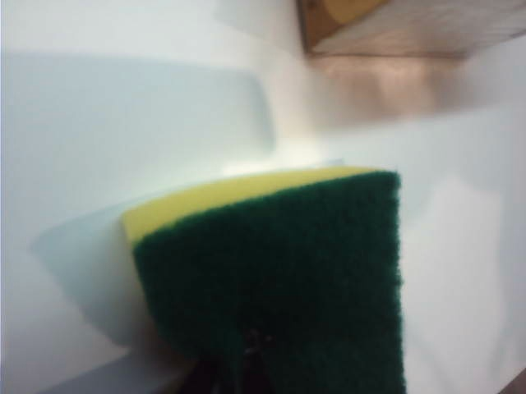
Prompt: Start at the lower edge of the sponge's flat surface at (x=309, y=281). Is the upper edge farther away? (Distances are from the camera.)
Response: No

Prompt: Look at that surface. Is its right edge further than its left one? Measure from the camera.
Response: Yes

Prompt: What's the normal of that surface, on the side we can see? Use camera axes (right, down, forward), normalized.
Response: (0.40, 0.07, -0.91)

